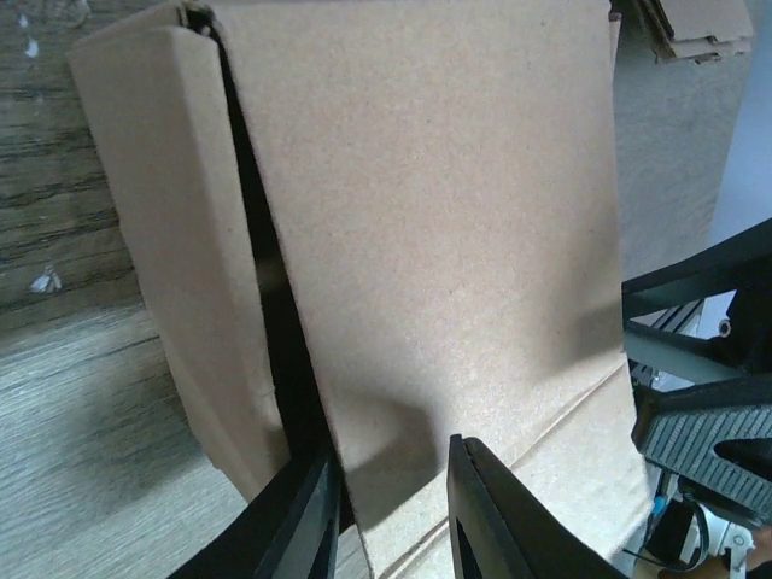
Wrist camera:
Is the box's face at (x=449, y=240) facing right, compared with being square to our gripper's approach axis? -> Yes
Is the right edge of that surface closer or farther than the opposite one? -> Farther
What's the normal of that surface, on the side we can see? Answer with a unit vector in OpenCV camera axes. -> x=0.64, y=0.13, z=-0.76
